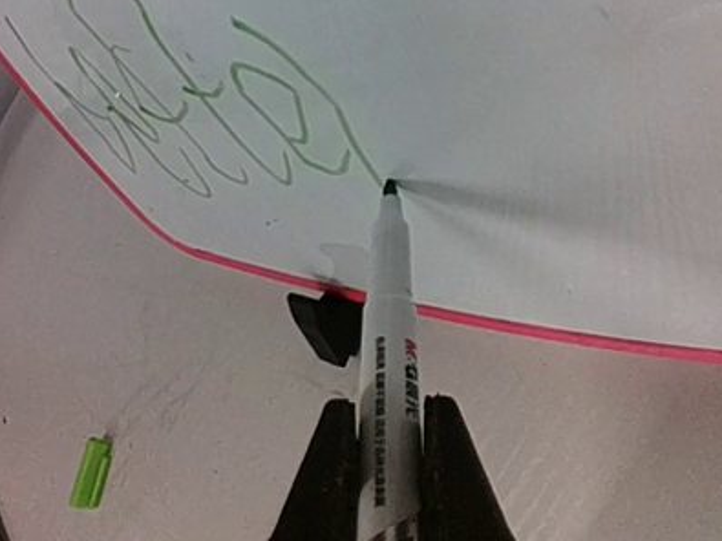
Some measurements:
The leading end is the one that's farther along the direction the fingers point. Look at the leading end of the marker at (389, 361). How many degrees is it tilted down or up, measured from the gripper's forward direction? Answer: 2° down.
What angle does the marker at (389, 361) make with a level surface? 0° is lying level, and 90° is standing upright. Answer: 27°.
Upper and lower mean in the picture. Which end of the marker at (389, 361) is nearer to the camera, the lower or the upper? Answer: The lower end.
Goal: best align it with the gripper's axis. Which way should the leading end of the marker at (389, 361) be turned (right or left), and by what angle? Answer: 0°.
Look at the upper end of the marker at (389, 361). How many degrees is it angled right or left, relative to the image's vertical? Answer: 1° right.
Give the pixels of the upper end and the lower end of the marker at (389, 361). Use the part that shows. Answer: (392, 181) and (387, 540)
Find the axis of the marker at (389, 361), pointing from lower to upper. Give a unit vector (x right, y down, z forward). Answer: (0.05, -0.63, 0.77)
